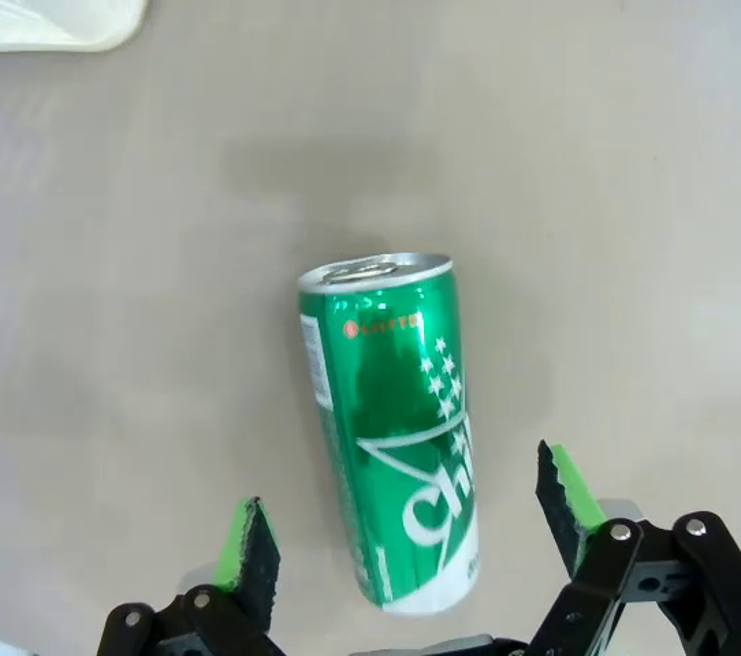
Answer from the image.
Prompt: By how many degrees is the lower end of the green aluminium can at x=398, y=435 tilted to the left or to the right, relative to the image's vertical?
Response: 11 degrees to the right.

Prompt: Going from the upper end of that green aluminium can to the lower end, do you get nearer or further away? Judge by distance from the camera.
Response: Further away.

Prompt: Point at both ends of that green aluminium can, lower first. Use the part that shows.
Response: x=432, y=613 and x=364, y=257

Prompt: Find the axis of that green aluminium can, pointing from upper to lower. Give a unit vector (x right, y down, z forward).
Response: [0.19, 0.95, 0.25]

